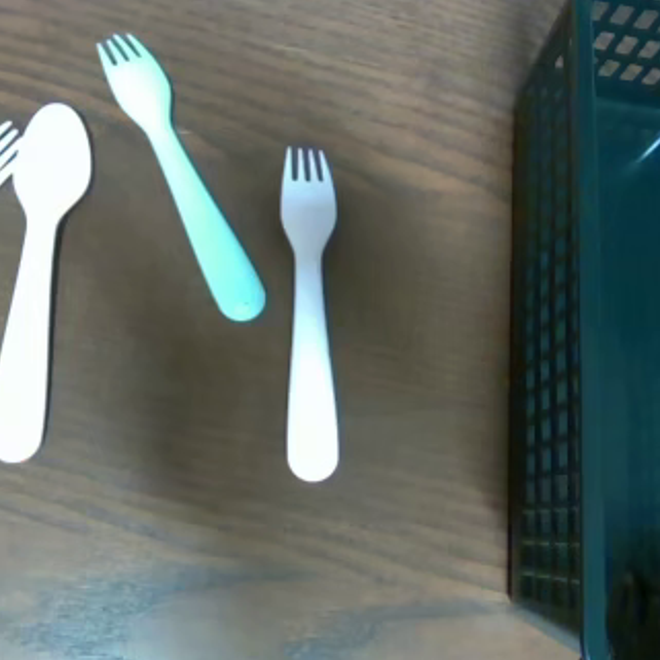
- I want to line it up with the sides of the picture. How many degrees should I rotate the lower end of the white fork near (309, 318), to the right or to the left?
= turn it left by 1°
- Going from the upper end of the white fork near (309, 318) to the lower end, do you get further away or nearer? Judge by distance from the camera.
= nearer
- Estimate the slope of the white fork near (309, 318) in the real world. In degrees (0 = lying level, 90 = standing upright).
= 1°
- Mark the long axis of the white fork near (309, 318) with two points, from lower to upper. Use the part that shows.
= (312, 482) and (307, 148)
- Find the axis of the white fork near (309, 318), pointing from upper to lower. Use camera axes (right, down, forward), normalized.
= x=0.02, y=0.96, z=-0.27
